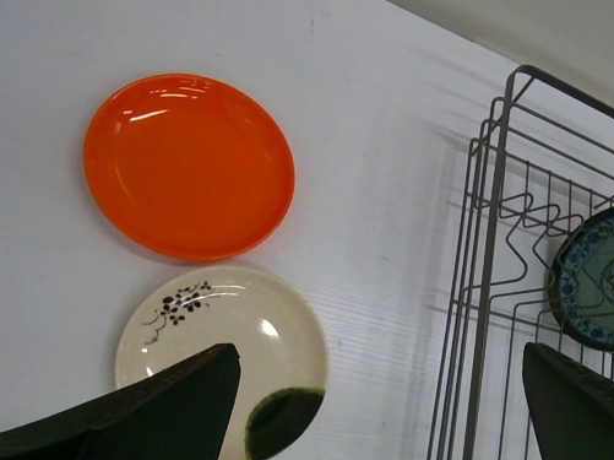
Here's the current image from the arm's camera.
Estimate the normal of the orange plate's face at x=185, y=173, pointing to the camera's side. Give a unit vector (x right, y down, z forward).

x=0.25, y=-0.26, z=-0.93

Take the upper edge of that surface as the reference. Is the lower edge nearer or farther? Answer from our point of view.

nearer

